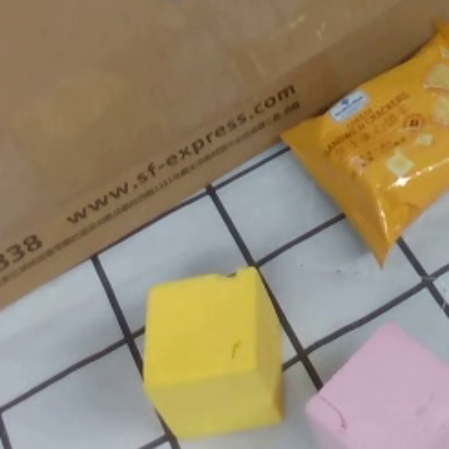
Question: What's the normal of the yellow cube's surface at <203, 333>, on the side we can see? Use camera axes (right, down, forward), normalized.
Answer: [-0.28, -0.55, -0.78]

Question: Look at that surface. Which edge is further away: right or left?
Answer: The left edge.

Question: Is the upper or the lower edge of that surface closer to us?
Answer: The lower edge.

